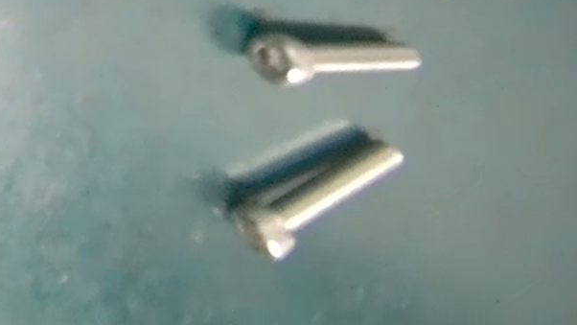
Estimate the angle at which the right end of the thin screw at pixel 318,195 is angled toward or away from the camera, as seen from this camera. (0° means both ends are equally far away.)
Away by 40 degrees.
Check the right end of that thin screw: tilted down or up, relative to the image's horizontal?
Up.
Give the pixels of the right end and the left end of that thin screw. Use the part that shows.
394,147 and 246,240
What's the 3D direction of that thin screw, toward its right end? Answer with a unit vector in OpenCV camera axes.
[0.60, -0.48, 0.64]
